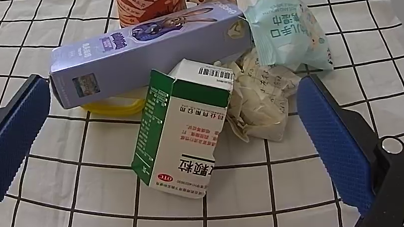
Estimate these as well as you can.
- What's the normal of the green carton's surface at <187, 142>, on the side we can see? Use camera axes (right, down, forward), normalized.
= x=-0.03, y=0.23, z=-0.97
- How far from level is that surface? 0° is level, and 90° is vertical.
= 39 deg
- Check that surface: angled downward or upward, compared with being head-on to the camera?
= down
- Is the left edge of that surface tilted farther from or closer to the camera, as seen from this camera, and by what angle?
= 5 deg farther
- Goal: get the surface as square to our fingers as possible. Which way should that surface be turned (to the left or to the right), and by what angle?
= turn it 8 deg right
